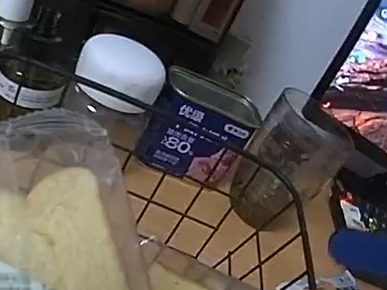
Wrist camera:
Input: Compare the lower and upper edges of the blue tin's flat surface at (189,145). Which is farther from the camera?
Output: the lower edge
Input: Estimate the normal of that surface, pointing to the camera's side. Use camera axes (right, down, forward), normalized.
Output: (0.09, 0.60, -0.80)
